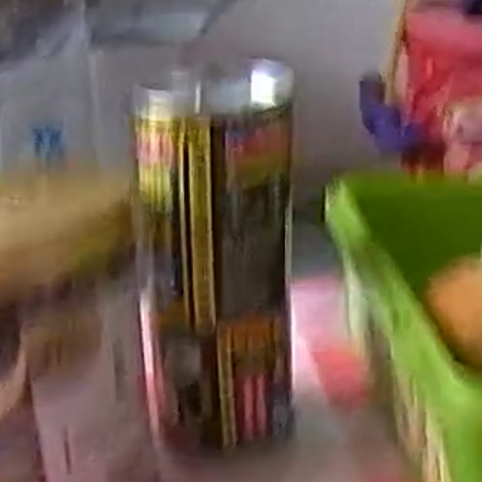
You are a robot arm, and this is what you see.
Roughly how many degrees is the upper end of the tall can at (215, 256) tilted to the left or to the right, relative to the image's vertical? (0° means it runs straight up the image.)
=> 1° left
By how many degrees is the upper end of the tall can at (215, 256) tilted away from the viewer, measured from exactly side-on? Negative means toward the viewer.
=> -22
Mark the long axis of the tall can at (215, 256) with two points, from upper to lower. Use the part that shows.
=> (214, 63) and (224, 450)
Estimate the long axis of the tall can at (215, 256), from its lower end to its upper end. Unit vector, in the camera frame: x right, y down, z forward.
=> x=-0.04, y=-0.94, z=-0.35
